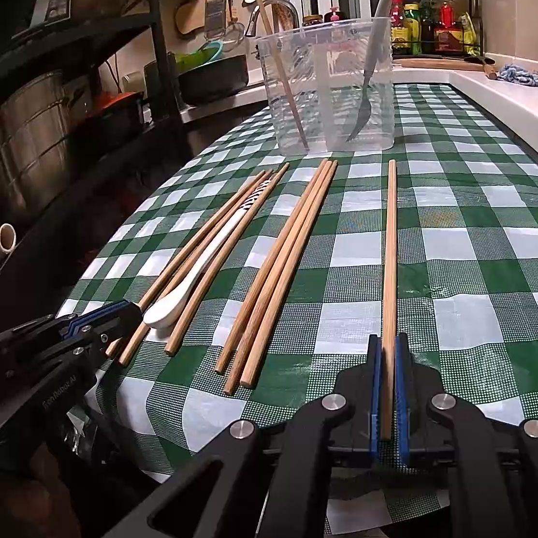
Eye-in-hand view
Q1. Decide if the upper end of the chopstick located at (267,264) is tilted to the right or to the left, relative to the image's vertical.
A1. To the right.

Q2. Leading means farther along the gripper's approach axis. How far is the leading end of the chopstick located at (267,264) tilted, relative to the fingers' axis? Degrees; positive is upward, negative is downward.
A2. 29

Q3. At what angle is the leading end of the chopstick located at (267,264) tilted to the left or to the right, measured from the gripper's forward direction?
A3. To the right by 5 degrees.

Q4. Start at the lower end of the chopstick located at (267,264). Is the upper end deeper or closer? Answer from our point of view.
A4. Deeper.

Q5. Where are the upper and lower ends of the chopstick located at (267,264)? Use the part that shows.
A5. (327,160) and (219,373)

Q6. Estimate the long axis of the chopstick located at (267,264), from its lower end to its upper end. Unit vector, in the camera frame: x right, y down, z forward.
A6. x=0.35, y=-0.68, z=0.64

